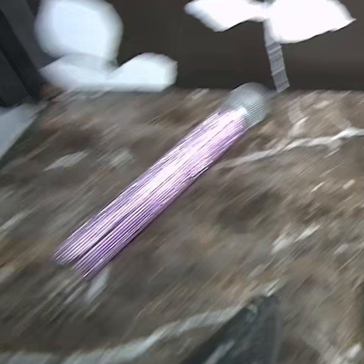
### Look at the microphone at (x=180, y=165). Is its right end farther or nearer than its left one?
Farther

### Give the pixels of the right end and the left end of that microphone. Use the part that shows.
(x=262, y=87) and (x=71, y=270)

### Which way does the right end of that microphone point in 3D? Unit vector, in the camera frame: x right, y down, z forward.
x=0.62, y=-0.71, z=0.33

